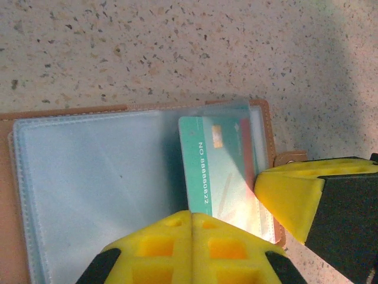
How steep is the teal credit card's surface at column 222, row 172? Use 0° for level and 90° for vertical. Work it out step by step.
Normal (right, down, forward): (0.60, 0.03, -0.80)
Up: (0.48, -0.06, -0.87)
Result: 9 degrees

